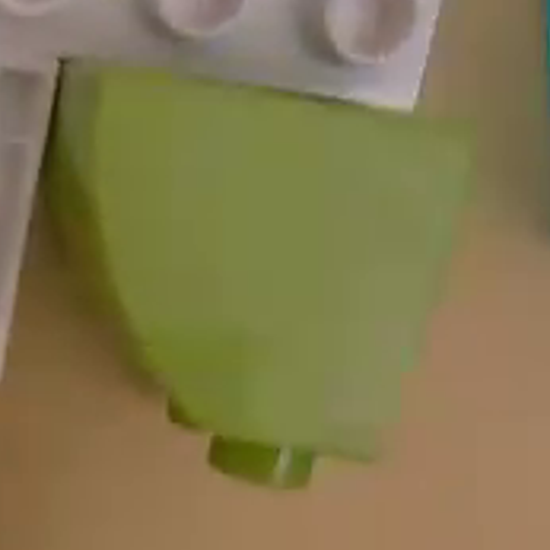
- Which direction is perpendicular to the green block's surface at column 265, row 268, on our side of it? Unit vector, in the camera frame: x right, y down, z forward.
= [0.25, 0.16, -0.95]
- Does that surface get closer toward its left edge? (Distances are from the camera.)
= Yes
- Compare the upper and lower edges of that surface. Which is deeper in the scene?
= Lower
